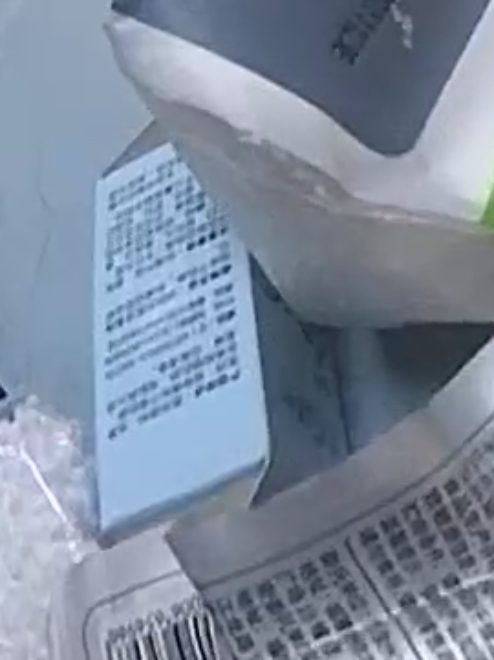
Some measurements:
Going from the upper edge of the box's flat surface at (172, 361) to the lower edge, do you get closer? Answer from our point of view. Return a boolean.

True

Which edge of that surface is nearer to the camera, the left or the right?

The right edge

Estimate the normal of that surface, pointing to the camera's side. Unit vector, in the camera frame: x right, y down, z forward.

[-0.52, -0.51, -0.68]

